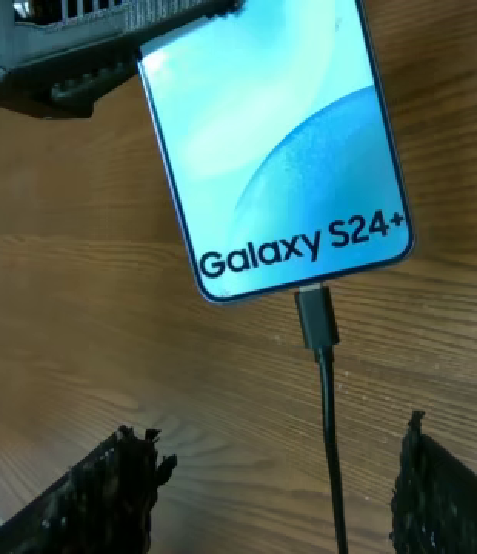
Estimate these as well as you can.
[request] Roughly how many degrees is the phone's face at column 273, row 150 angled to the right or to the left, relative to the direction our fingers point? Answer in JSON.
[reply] {"direction": "left", "degrees": 6}
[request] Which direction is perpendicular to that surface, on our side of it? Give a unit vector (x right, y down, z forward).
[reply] x=-0.19, y=0.11, z=-0.98
